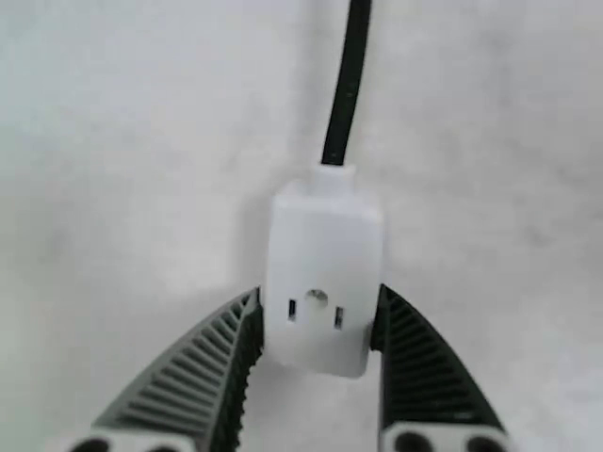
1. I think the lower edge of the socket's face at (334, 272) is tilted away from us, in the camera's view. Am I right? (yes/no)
Yes
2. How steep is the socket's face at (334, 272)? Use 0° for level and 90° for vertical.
11°
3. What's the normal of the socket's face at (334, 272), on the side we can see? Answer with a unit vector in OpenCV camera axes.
(-0.13, 0.27, -0.95)
